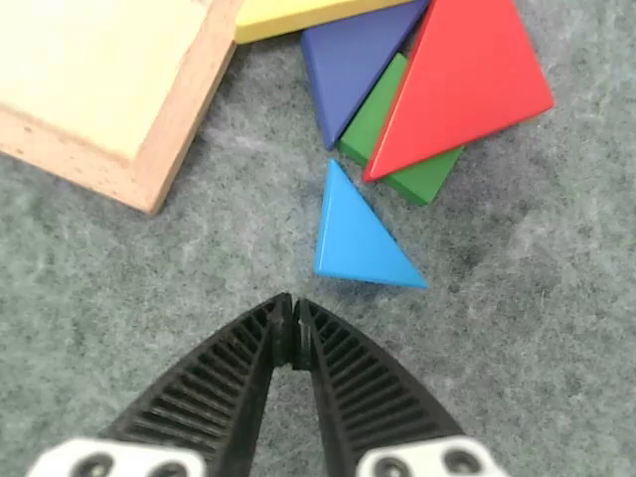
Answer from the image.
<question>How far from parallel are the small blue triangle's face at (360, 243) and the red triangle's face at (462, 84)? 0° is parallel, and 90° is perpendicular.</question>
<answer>10 degrees</answer>
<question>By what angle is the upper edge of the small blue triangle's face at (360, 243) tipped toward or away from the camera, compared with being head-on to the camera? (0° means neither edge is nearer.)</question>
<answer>toward by 3 degrees</answer>
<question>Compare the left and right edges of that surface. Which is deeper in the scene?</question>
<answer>right</answer>
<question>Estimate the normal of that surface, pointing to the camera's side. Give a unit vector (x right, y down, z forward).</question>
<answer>(0.08, 0.04, -1.00)</answer>
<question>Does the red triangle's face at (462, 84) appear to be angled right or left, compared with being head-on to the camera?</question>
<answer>right</answer>
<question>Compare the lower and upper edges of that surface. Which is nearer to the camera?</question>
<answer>lower</answer>
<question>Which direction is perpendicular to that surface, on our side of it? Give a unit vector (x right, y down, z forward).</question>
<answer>(0.21, -0.08, -0.98)</answer>
